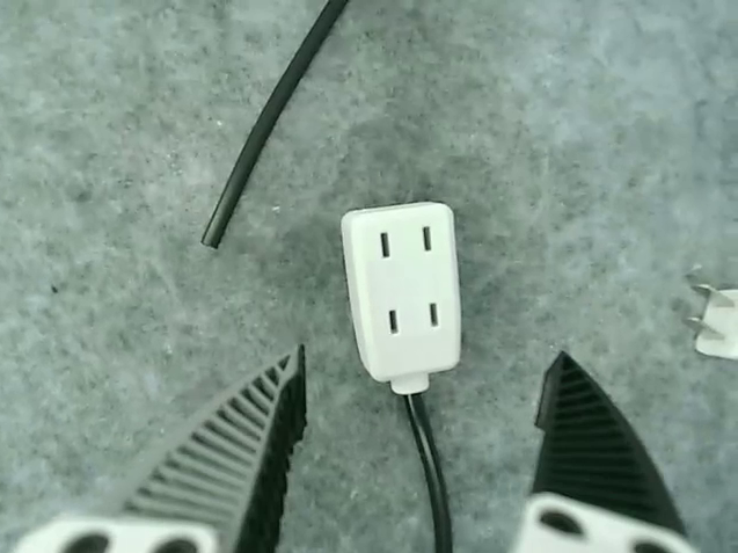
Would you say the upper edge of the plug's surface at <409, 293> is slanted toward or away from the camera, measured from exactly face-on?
Toward.
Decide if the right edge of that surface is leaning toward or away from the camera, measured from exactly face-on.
Away.
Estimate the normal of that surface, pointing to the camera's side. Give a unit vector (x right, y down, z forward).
x=0.19, y=0.13, z=-0.97
